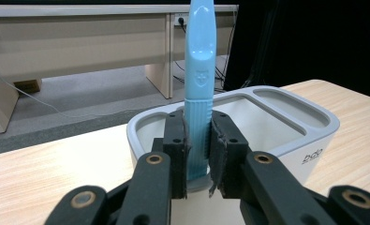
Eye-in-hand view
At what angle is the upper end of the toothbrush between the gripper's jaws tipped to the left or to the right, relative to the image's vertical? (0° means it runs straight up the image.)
2° right
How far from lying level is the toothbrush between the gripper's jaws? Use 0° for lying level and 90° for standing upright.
75°
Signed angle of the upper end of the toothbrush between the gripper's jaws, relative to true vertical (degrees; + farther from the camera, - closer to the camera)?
15
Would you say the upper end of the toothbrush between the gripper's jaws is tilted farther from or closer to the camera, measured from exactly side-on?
closer
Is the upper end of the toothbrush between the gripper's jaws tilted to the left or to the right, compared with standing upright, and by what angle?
3° left
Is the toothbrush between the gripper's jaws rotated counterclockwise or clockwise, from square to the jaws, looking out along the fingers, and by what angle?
0°
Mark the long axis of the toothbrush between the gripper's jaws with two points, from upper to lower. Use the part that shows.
<203, 0> and <197, 180>
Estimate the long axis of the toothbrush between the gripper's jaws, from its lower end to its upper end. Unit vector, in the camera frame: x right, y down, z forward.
[0.01, -0.96, -0.28]
